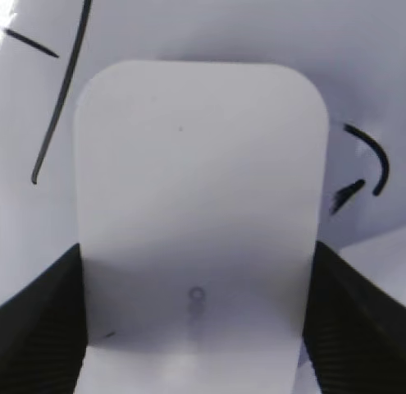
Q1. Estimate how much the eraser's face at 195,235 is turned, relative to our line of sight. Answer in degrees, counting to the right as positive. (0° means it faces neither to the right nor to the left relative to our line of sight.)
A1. 0

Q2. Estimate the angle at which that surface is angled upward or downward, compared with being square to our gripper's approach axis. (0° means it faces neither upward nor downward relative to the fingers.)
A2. Up by 11 degrees.

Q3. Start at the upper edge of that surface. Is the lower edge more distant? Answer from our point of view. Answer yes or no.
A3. Yes.

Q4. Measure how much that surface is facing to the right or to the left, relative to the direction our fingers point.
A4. Left by 1 degree.

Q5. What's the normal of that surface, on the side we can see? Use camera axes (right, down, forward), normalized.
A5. (0.02, 0.28, -0.96)

